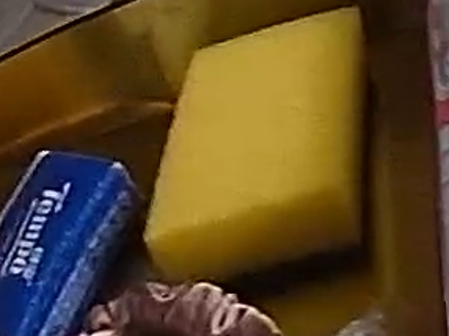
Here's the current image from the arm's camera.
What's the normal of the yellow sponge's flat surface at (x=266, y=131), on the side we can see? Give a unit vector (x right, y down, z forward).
x=-0.37, y=-0.73, z=-0.57
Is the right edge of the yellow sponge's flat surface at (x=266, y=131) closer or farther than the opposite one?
Closer
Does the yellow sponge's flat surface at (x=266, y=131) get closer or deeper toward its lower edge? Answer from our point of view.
Closer
